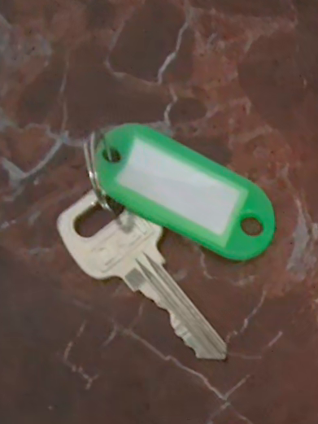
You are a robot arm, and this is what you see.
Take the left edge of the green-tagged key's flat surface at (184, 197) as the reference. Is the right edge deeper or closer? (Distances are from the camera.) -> closer
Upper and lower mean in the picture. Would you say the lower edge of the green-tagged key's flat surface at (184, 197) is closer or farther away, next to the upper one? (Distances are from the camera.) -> closer
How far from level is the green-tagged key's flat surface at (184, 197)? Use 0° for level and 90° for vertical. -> 1 deg
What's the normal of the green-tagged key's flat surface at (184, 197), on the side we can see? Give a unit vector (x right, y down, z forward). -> x=-0.18, y=-0.43, z=-0.88
